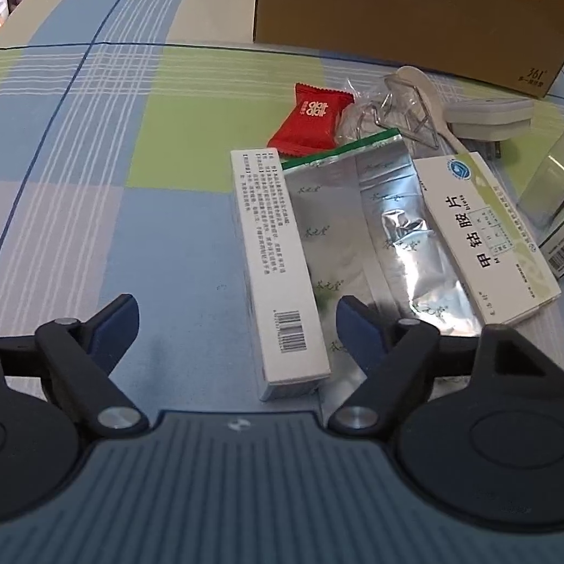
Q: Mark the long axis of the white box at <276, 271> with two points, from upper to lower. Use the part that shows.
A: <253, 147> and <297, 395>
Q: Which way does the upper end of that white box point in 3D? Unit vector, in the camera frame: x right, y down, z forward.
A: x=-0.16, y=-0.89, z=0.42
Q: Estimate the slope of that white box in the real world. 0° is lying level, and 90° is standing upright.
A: 1°
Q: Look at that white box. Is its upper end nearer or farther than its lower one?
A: Farther
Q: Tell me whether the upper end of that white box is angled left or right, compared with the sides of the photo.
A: Left
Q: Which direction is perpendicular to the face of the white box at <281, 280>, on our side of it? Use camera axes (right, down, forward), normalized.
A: x=0.14, y=-0.44, z=-0.88
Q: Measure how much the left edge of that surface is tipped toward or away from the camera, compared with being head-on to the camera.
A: Toward by 9°
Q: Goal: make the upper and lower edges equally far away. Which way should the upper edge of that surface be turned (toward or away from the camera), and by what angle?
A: Turn it toward the camera by 27°
